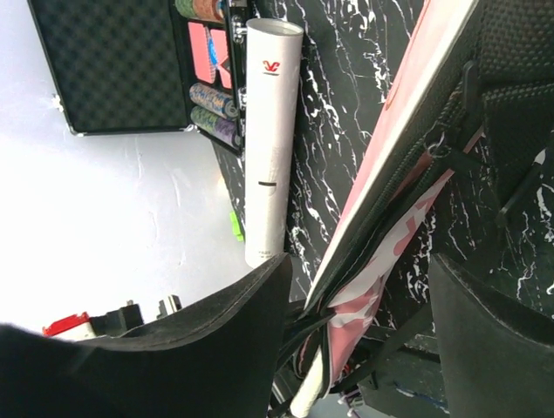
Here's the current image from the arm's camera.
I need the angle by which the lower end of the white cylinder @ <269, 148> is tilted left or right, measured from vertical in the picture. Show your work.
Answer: Ends: lower <267, 266>; upper <271, 18>
Result: left by 1°
